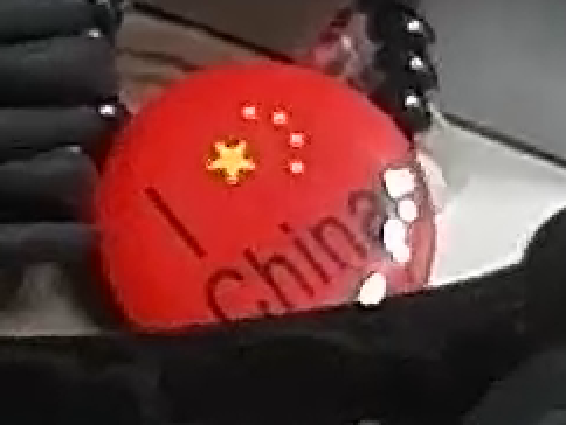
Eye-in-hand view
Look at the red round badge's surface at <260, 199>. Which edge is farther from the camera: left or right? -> right
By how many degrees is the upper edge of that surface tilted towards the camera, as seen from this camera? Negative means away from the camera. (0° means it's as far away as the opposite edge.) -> -22
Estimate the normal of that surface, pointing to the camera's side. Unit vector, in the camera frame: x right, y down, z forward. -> [0.16, -0.36, -0.92]
